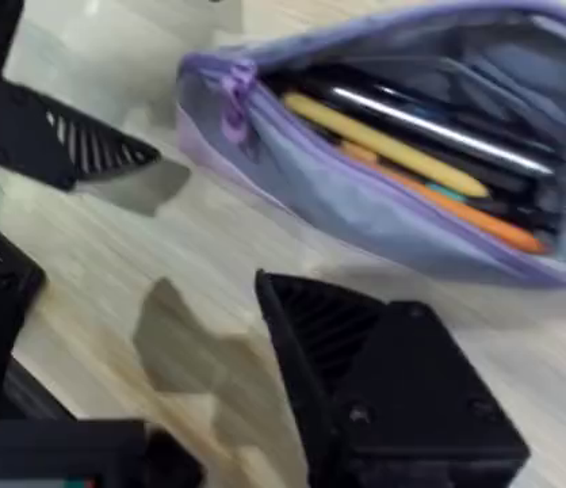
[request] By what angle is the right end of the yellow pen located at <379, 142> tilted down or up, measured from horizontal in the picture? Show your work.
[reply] Ends: right <487, 196>; left <284, 95>
Result: 26° down
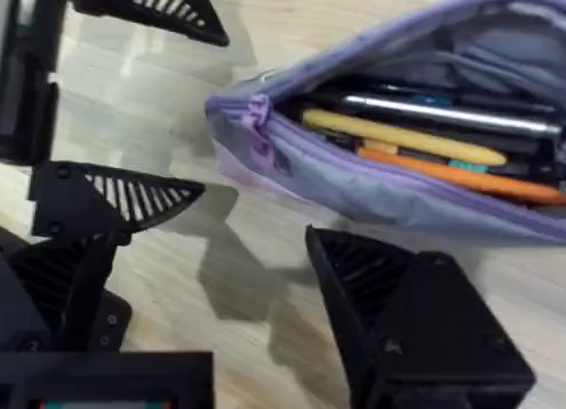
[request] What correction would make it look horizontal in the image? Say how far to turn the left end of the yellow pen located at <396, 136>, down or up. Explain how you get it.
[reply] Ends: left <303, 113>; right <506, 162>
Result: turn it 14° down
